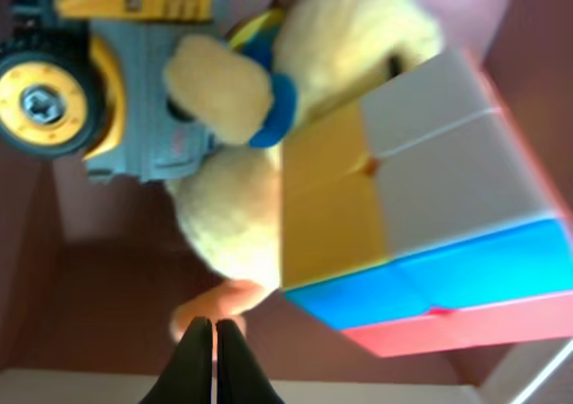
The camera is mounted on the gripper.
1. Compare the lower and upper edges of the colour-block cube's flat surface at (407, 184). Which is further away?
Upper.
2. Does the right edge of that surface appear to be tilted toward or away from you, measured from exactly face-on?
Toward.
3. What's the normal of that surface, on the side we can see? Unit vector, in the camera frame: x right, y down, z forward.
x=-0.57, y=-0.48, z=-0.67
